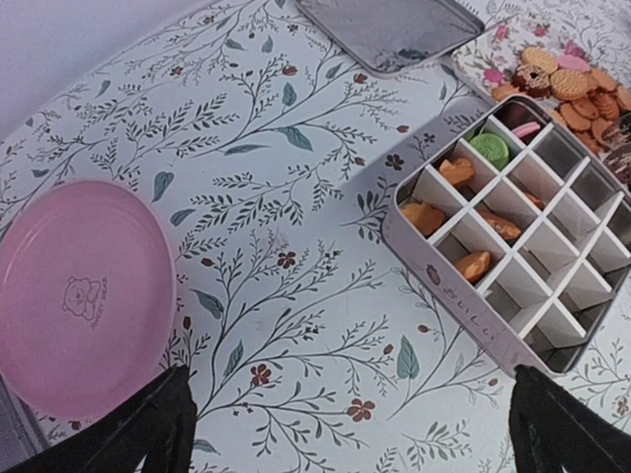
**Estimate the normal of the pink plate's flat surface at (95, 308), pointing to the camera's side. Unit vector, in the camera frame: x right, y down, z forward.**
x=0.00, y=-0.33, z=-0.94

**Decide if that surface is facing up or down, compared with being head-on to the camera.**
Up

